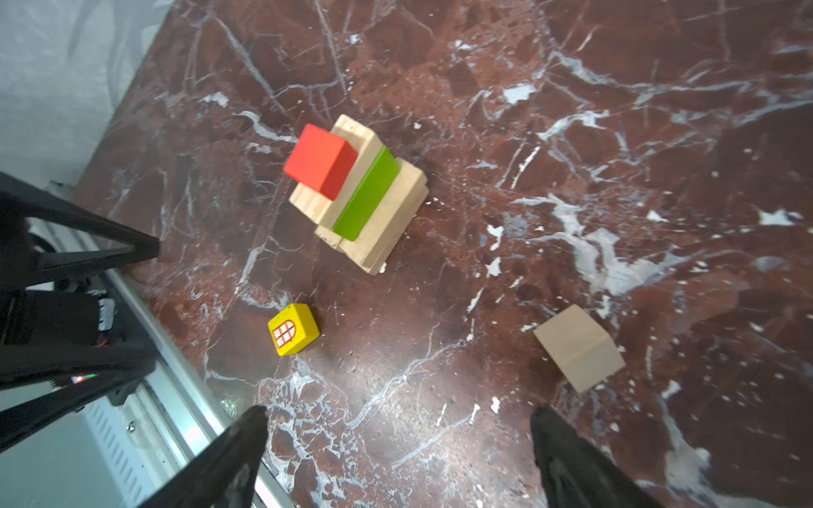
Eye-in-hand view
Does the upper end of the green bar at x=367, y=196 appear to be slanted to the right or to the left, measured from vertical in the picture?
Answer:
right
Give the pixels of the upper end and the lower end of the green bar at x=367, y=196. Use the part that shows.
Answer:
x=394, y=153 and x=342, y=237
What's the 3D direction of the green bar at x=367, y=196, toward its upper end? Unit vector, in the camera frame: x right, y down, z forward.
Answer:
x=0.57, y=-0.82, z=-0.07
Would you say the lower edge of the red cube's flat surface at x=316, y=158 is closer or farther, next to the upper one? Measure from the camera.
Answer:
closer
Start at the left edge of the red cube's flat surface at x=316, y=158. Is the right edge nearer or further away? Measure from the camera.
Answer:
nearer
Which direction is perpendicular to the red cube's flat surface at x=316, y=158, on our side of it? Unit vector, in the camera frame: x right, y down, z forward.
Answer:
x=-0.33, y=-0.19, z=-0.93
